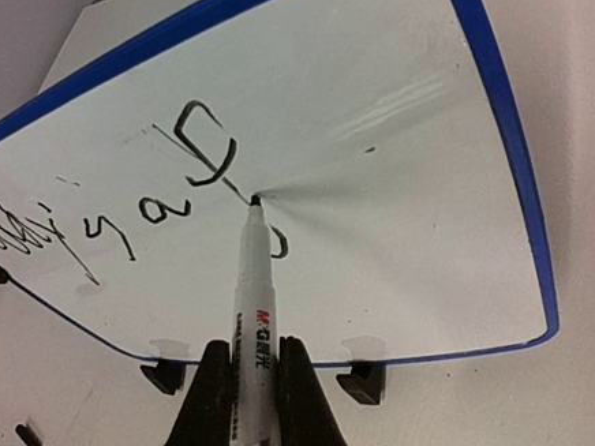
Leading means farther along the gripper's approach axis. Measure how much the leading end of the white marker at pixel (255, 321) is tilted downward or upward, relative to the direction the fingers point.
Down by 5°.
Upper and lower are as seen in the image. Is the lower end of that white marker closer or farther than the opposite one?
Closer.
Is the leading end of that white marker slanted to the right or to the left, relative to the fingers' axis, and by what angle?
Right by 1°.
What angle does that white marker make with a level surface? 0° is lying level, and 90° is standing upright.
27°.
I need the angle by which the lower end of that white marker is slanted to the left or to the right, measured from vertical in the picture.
Left by 1°.
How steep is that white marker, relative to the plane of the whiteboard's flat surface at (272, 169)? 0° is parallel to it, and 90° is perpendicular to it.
64°.
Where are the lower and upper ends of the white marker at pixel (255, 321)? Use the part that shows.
(252, 445) and (257, 197)
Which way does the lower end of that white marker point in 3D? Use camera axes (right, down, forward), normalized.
(0.07, 0.55, -0.83)
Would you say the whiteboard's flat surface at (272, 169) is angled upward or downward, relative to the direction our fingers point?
Down.
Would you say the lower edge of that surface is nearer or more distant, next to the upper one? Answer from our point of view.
More distant.
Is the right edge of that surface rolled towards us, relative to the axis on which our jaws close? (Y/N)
Y
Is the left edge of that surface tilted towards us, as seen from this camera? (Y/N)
N
